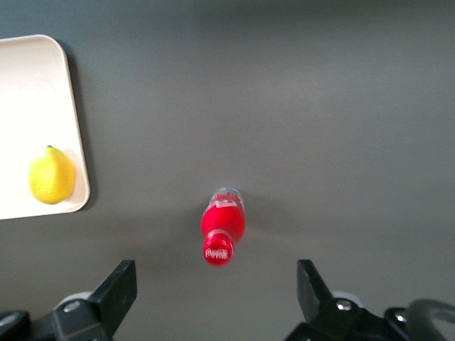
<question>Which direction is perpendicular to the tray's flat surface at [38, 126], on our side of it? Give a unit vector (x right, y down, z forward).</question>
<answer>(-0.04, 0.10, -0.99)</answer>
